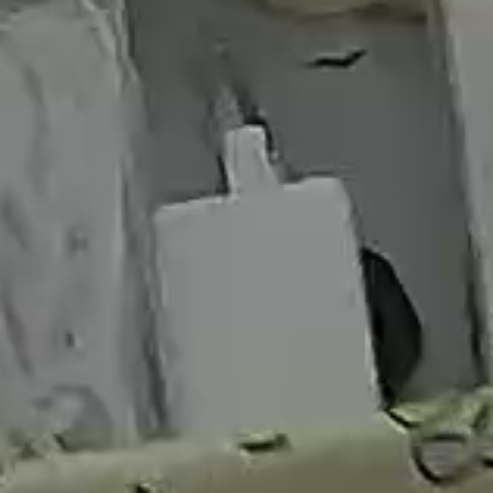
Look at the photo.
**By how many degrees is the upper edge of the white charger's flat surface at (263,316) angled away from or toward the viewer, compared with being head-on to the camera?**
17° away from the viewer

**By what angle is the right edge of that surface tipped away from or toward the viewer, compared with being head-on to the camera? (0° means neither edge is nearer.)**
6° toward the viewer

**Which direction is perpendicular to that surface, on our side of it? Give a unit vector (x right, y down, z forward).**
[-0.10, -0.32, -0.94]

